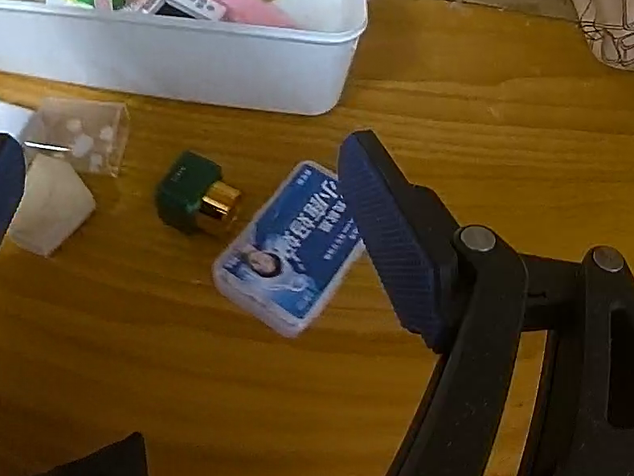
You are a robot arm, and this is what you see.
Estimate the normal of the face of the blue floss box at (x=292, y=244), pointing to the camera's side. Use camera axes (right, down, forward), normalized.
[0.13, -0.38, -0.92]
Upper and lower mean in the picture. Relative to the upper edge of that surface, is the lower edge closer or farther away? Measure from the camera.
Closer.
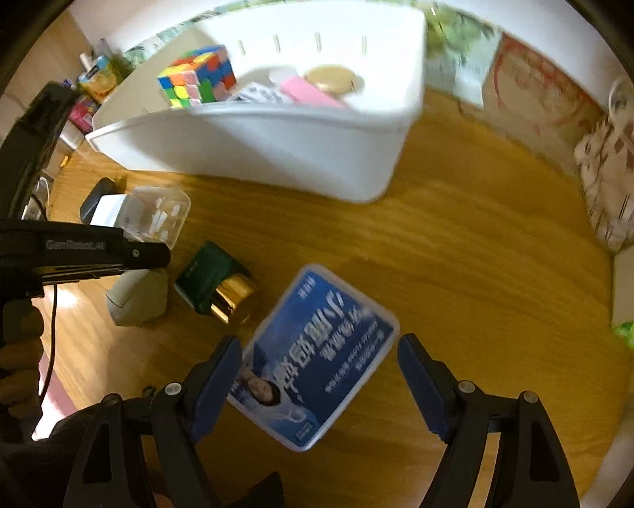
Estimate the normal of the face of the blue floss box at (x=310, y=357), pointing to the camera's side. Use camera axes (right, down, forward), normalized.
[-0.09, -0.29, -0.95]
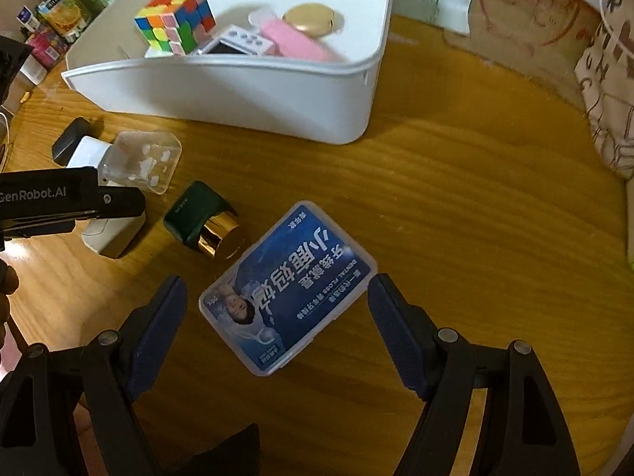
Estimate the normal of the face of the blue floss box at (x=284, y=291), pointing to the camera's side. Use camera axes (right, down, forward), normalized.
[-0.08, -0.21, -0.98]
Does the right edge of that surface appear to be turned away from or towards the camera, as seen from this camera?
Towards.
